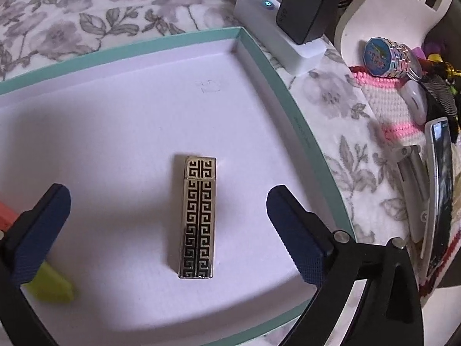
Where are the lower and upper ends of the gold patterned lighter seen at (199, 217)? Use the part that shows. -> (195, 278) and (202, 156)
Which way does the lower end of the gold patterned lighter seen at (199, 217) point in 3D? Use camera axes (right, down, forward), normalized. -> [0.03, 0.95, -0.30]
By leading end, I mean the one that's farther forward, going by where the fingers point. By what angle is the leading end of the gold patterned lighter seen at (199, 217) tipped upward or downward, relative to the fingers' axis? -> Upward by 45 deg.
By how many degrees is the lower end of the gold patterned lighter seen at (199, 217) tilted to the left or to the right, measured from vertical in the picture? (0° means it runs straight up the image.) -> To the left by 3 deg.
